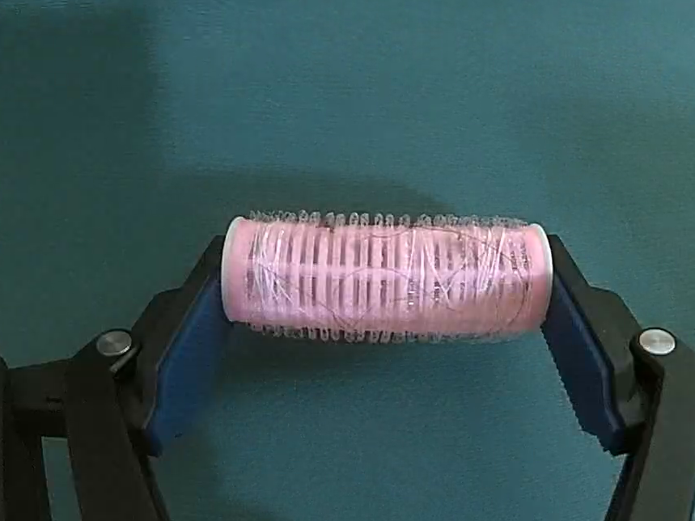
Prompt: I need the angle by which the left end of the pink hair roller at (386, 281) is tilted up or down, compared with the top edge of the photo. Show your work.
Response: Ends: left (221, 278); right (552, 270)
Result: 1° down.

